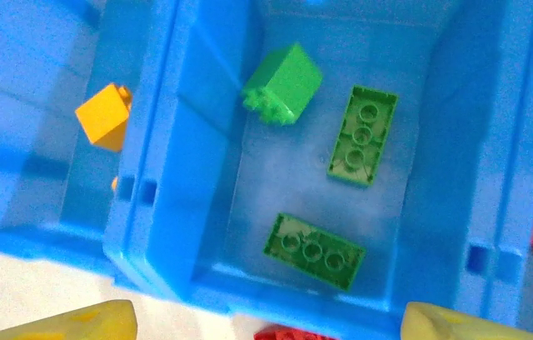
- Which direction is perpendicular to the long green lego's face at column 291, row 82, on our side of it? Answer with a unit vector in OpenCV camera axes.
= [0.54, -0.01, -0.84]
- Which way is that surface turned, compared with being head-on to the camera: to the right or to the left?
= Right
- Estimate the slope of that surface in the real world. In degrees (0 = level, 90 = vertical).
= 44°
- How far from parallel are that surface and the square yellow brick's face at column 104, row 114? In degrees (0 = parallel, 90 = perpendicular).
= 43°
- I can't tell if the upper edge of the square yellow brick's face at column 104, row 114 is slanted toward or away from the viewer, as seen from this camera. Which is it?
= Away
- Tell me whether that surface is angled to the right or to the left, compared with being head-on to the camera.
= Left
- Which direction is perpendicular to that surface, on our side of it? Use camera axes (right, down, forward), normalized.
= [-0.17, -0.13, -0.98]
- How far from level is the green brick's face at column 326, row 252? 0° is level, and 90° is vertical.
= 3°
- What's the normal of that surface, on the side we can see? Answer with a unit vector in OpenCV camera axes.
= [-0.23, -0.15, -0.96]
